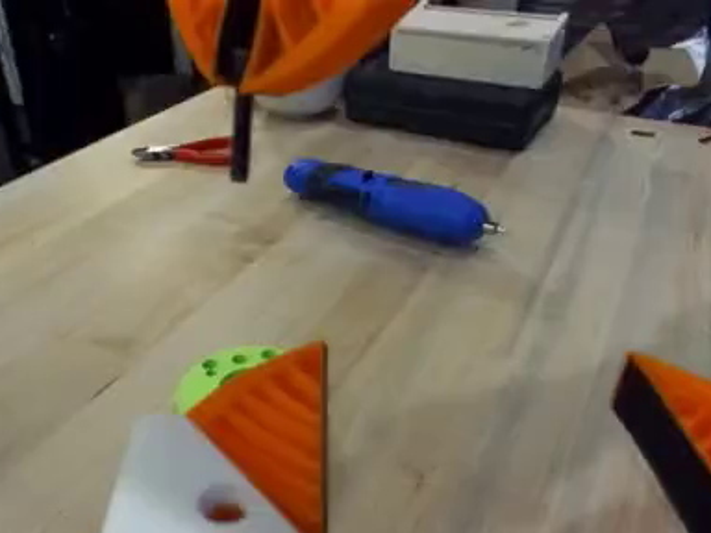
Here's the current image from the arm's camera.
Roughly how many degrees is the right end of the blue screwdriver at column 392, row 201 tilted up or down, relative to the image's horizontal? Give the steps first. Ends: right column 502, row 232; left column 285, row 170
Result: 16° down
